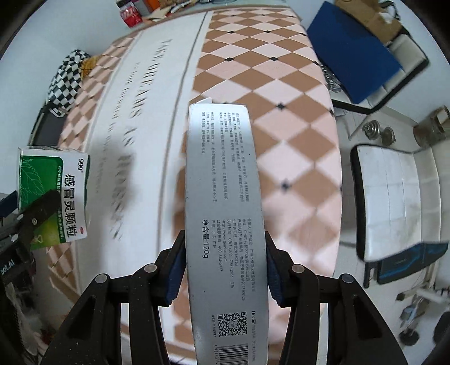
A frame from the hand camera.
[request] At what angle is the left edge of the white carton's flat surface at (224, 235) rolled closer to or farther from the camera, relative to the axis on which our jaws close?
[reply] 6° closer to the camera
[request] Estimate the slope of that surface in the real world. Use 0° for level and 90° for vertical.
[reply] 18°
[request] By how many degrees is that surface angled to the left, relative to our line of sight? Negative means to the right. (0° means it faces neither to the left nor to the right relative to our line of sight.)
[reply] -7
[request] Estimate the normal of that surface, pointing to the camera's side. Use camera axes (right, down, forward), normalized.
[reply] x=0.12, y=-0.35, z=-0.93
